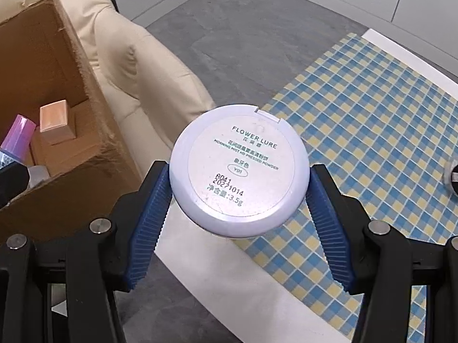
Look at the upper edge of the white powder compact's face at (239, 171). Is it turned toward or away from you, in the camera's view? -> Away from me
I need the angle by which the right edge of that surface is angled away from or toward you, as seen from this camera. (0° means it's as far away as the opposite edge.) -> 0°
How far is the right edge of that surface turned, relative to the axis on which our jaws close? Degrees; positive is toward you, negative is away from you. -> 1
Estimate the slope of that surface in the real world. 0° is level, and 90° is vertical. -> 8°
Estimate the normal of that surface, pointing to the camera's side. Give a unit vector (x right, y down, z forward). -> x=-0.03, y=-0.29, z=-0.96
